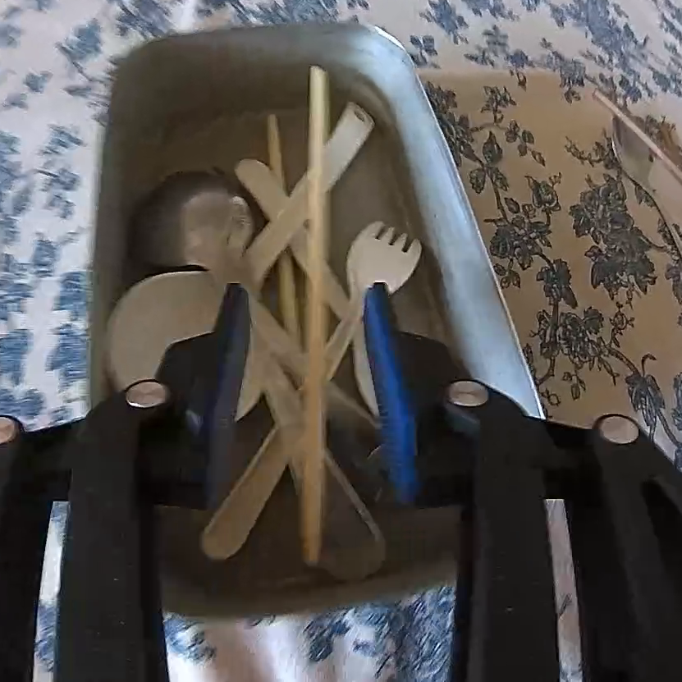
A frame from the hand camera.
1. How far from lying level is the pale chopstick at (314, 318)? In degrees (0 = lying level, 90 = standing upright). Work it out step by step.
Ends: upper (317, 67); lower (310, 564)
Axis, lower to upper (right, down, forward): x=-0.01, y=-0.97, z=0.25
Up: x=0.11, y=-0.31, z=-0.94
Result: 4 degrees.
